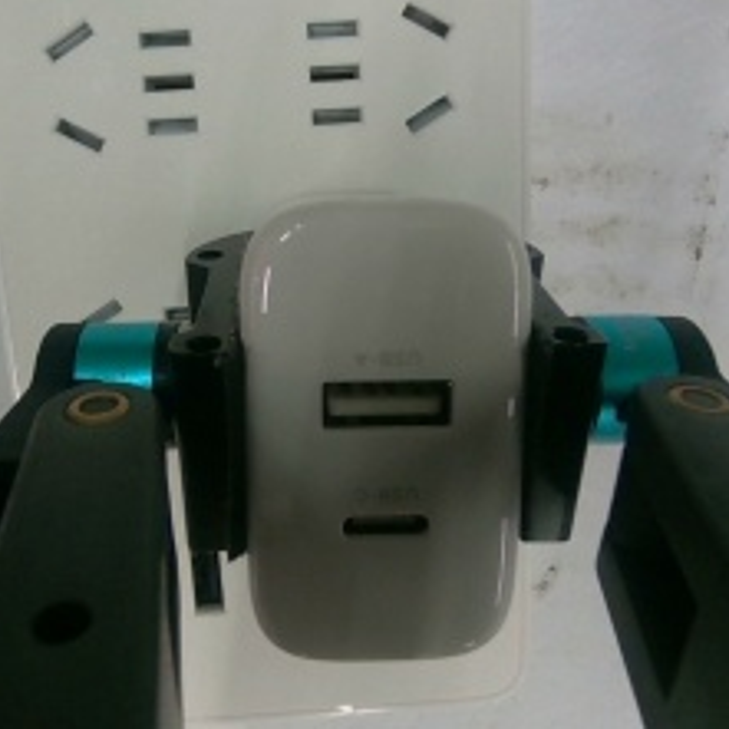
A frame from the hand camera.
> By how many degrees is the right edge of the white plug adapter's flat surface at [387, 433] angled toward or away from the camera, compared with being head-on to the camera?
7° away
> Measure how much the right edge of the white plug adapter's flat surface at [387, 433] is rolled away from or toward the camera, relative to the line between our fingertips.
0°
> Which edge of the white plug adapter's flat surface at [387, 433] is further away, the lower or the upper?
lower
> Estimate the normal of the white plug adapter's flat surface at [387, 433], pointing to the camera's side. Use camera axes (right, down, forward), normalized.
x=0.09, y=0.22, z=-0.97
